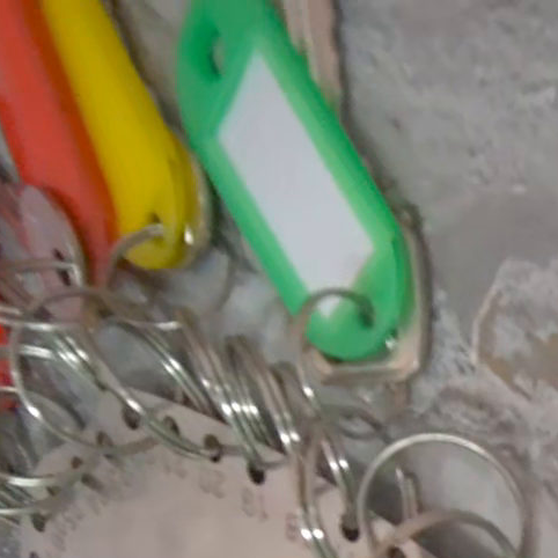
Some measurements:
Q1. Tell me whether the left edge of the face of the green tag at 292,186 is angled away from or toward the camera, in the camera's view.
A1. away

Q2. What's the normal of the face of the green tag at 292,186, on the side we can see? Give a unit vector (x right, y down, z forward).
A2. x=-0.79, y=-0.05, z=-0.61

